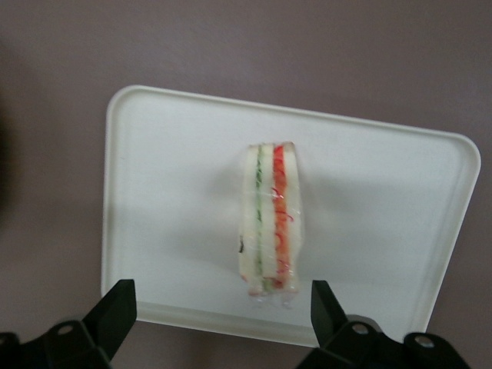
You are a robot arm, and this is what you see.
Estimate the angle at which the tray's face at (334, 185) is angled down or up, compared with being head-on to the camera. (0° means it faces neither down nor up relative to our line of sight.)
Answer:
13° down
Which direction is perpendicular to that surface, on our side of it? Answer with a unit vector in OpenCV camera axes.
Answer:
(-0.05, 0.21, -0.98)
